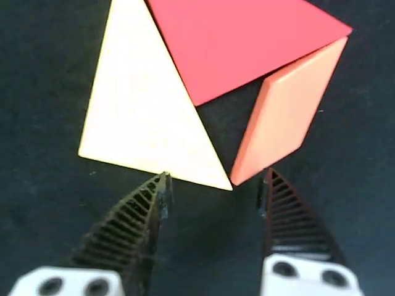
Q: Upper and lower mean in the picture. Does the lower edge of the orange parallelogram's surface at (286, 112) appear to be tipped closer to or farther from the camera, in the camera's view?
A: Farther from the camera.
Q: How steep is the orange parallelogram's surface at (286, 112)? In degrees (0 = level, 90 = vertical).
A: 5°.
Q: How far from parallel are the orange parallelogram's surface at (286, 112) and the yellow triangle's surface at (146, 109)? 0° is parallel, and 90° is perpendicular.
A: 6°.
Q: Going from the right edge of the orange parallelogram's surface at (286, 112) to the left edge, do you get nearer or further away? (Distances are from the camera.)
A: Nearer.
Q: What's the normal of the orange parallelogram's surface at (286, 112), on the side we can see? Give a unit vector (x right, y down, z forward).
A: (0.29, 0.49, -0.82)
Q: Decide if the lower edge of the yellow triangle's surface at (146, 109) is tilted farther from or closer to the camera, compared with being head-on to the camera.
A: Farther from the camera.
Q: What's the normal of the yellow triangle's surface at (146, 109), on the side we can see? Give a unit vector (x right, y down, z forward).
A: (0.21, 0.46, -0.86)
